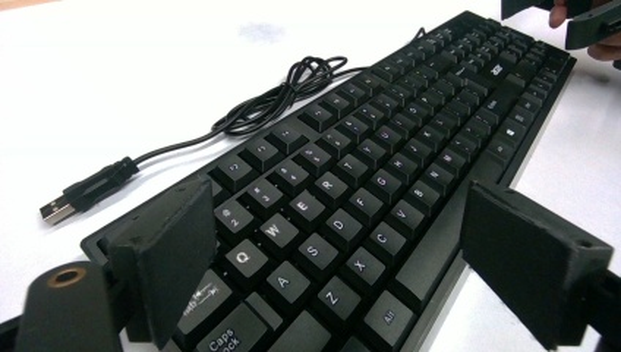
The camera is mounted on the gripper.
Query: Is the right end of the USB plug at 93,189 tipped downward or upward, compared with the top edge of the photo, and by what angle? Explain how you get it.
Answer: Ends: right 135,163; left 44,219
Result: 32 degrees up
